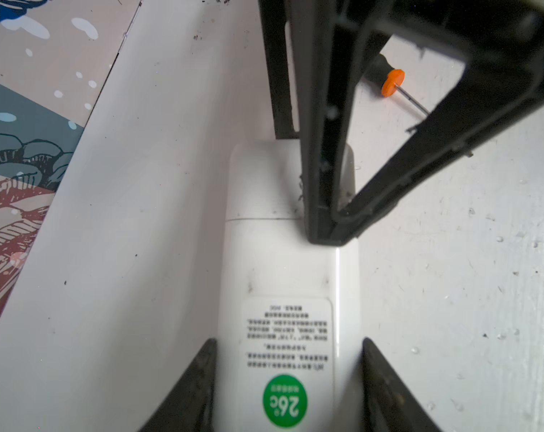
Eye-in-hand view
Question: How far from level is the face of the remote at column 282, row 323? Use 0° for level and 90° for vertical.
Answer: 12°

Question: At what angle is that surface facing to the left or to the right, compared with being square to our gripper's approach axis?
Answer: left by 7°

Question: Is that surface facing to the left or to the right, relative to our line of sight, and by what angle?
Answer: left by 5°

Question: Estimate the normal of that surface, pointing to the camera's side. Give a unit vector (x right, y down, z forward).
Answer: [-0.13, -0.25, -0.96]

